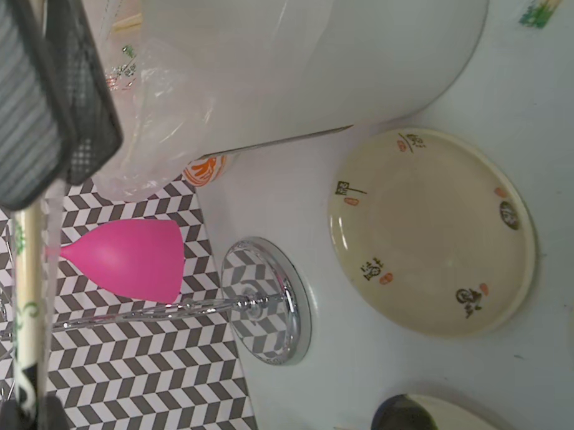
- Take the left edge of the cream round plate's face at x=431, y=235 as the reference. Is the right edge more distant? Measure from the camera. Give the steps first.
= Normal (right, down, forward): [-0.75, 0.15, -0.64]
Result: No.
